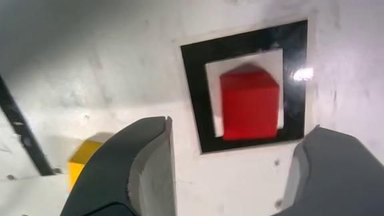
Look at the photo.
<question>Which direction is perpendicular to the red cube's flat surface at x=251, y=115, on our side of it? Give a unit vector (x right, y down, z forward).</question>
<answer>x=-0.09, y=0.32, z=-0.94</answer>
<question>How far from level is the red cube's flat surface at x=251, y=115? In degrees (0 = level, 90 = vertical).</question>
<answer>5 degrees</answer>
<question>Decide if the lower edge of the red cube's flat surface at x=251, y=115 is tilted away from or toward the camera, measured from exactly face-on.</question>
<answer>Away</answer>
